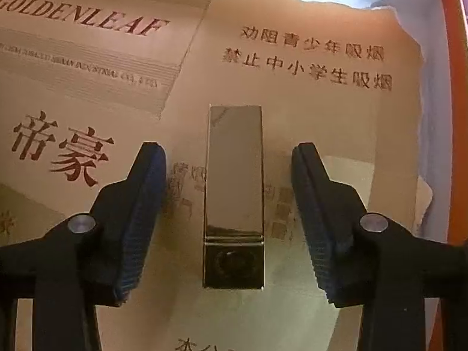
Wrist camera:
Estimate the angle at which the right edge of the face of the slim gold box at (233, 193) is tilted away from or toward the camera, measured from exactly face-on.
0°.

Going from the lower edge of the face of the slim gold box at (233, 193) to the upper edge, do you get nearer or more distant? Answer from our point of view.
More distant.

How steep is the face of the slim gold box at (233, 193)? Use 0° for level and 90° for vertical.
2°.

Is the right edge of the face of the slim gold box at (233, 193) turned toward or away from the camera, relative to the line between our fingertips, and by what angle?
Toward by 1°.

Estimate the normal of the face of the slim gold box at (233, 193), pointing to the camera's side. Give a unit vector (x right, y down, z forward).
(0.00, -0.26, -0.97)

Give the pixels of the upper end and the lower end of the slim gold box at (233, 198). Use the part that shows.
(232, 105) and (234, 289)

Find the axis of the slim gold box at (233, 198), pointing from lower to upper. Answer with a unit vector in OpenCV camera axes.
(-0.01, -0.96, 0.26)

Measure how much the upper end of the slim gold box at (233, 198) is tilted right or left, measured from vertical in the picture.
Left by 1°.

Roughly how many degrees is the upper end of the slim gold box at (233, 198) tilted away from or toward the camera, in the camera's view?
Away by 12°.

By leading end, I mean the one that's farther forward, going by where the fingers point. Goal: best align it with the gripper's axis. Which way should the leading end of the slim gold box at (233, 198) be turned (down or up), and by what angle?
Turn it down by 42°.

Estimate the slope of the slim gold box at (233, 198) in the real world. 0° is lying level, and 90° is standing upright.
2°.

